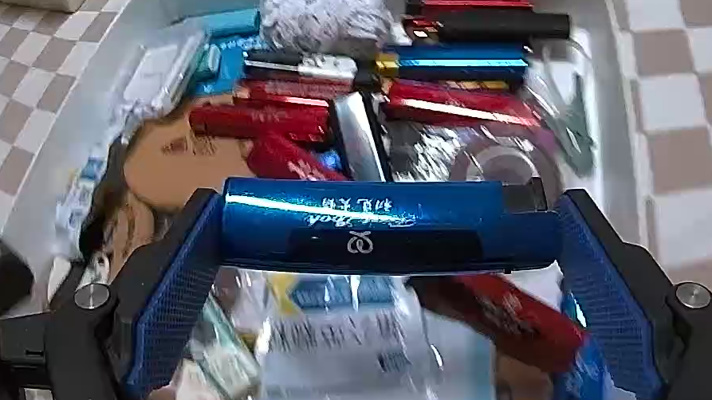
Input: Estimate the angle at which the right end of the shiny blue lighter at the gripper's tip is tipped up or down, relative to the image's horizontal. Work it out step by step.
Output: Ends: right (560, 226); left (221, 221)
Result: 1° down
